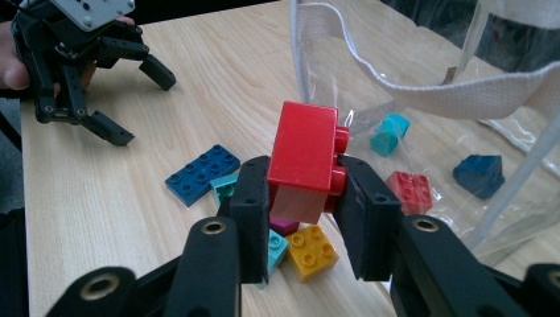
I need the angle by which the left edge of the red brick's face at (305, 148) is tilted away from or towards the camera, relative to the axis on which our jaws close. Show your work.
Normal (right, down, forward): (0.02, -0.49, -0.87)
Line between the fingertips: (1.00, 0.01, 0.01)
Result: towards by 1 degree
